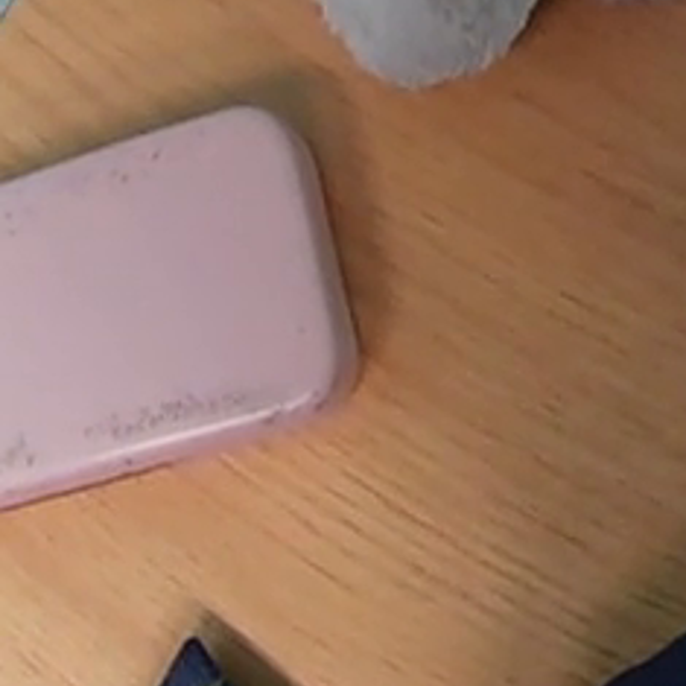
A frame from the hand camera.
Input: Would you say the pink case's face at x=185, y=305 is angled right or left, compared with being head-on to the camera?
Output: Left
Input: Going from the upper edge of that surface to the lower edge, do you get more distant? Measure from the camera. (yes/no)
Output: No
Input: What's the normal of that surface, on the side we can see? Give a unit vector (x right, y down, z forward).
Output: (-0.24, -0.14, -0.96)
